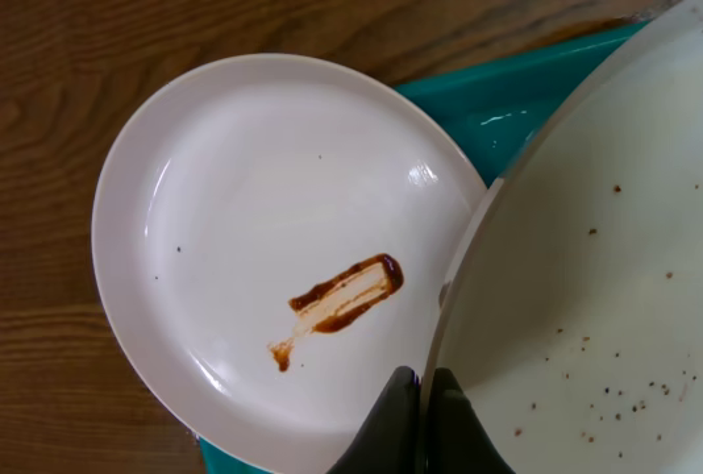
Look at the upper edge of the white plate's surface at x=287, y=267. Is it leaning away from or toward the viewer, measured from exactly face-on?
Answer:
toward the viewer
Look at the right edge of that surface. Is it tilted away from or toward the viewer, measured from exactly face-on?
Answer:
toward the viewer
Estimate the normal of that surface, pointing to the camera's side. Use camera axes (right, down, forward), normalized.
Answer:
x=-0.37, y=0.21, z=-0.91
